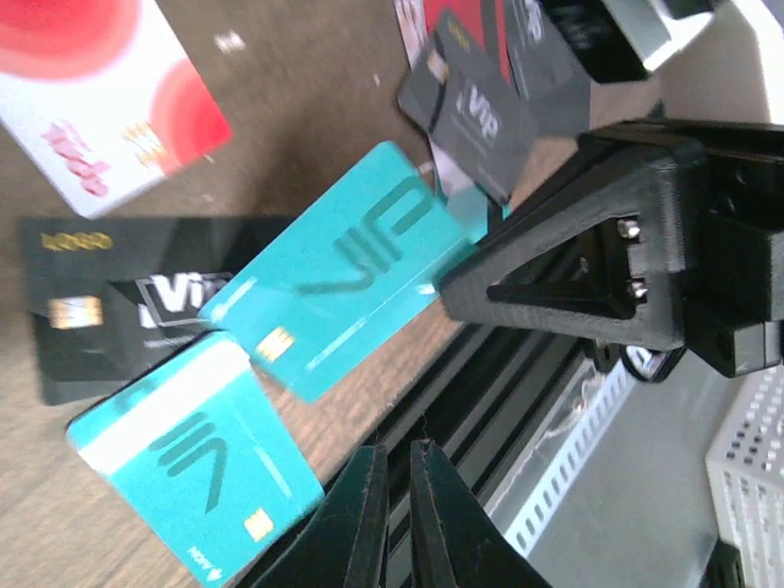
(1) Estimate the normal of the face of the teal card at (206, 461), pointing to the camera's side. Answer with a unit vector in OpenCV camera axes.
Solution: [0.61, 0.14, -0.78]
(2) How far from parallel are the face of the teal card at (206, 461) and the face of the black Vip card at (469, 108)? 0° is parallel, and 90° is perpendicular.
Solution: 2°
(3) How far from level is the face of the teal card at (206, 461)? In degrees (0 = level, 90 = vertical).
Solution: 2°
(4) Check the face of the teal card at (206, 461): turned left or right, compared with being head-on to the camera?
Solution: Right
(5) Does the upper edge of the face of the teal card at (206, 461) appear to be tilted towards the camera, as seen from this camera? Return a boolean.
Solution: True
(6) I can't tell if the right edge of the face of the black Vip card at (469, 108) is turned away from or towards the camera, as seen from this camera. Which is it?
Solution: Away
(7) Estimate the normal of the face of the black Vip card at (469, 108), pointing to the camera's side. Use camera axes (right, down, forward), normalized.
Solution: [0.63, 0.11, -0.77]
